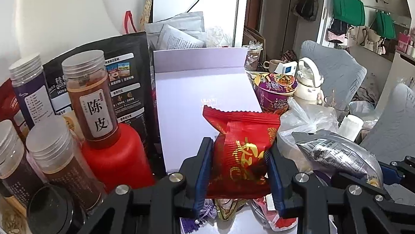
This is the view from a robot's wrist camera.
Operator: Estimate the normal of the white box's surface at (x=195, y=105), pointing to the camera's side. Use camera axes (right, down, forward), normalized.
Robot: (0.13, -0.44, -0.89)
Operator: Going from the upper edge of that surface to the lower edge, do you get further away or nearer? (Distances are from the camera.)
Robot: nearer
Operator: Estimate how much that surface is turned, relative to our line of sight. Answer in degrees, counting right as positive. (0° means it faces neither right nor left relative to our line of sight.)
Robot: 5
